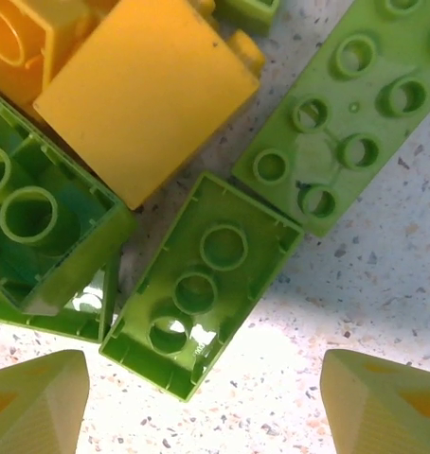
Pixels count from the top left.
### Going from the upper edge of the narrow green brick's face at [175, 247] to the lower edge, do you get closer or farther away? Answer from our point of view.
Farther away.

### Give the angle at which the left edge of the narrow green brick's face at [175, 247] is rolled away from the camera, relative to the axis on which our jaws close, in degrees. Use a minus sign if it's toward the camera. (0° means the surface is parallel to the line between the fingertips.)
5

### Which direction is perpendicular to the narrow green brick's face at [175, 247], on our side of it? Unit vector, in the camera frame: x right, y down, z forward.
[-0.06, 0.23, -0.97]

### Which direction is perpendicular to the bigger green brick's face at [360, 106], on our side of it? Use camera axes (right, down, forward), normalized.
[-0.06, 0.22, -0.97]

